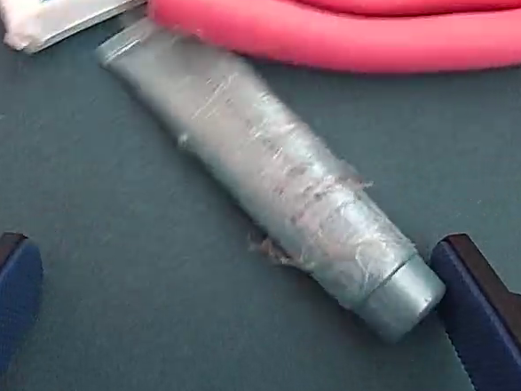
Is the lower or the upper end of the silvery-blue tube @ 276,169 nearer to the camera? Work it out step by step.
Ends: upper 130,17; lower 423,317
Axis, lower to upper (right, down, forward): x=-0.63, y=-0.68, z=0.36
Result: The lower end.

